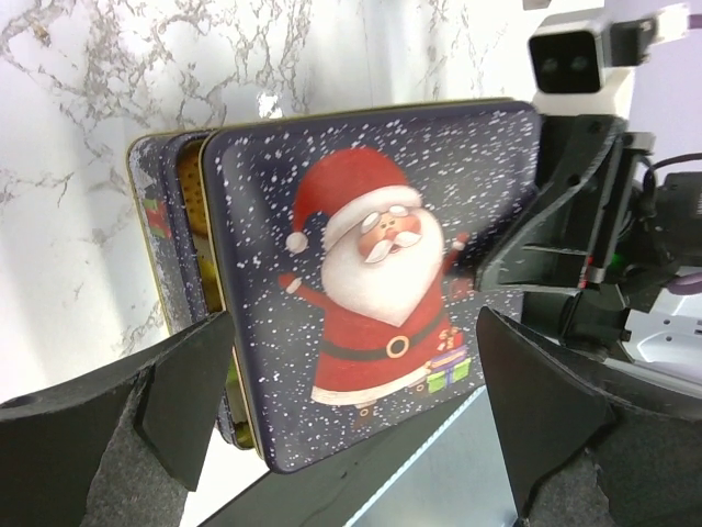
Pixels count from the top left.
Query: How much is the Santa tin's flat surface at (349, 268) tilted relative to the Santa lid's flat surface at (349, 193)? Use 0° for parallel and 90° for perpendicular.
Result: 0°.
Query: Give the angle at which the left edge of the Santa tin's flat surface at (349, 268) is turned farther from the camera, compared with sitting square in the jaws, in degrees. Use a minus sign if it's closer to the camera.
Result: -30
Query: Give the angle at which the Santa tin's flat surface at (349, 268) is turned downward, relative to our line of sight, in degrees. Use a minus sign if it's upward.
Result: 20
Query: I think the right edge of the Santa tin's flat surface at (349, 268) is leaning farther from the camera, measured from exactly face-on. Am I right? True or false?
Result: True.
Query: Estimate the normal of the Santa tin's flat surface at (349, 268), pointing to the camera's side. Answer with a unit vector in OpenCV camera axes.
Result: x=0.48, y=0.29, z=-0.83
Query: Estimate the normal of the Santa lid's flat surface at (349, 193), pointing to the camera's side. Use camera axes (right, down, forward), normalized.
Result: x=0.48, y=0.28, z=-0.83
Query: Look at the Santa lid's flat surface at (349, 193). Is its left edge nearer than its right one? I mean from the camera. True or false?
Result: True.
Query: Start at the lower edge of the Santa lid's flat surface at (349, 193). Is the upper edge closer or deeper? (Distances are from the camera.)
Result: Closer.
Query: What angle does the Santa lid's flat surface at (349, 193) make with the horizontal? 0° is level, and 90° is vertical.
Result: 16°.
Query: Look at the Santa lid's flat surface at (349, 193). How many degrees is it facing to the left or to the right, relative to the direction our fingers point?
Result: To the right by 34°.
